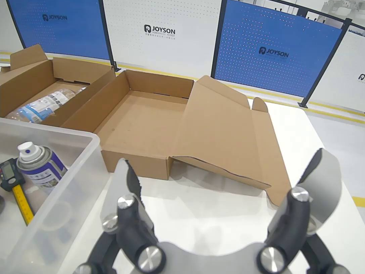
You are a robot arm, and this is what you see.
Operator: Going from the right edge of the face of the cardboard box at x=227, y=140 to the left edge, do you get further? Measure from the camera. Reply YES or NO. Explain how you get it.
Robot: Normal (right, down, forward): x=0.30, y=-0.67, z=-0.68
Result: NO
